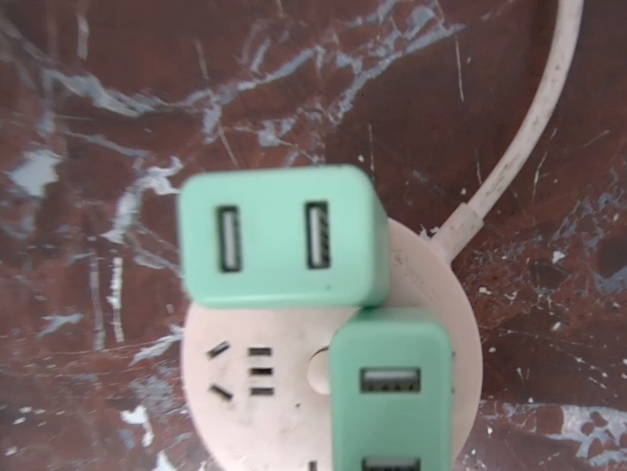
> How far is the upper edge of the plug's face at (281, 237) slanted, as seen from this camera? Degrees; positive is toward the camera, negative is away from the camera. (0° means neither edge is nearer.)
-9
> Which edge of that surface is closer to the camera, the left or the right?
right
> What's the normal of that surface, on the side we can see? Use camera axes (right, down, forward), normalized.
[-0.26, -0.15, -0.95]
